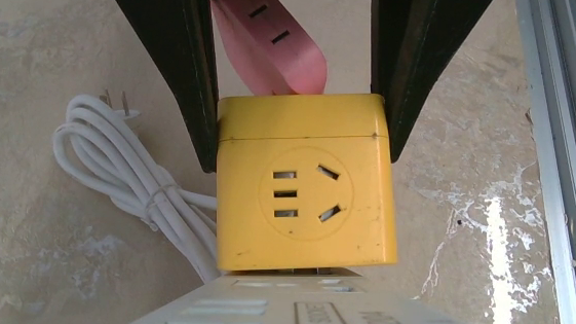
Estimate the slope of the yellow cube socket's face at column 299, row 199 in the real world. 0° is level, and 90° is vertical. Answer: 21°
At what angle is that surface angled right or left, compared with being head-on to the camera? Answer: right by 3°
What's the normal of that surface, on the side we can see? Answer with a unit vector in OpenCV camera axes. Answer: x=0.02, y=-0.21, z=-0.98
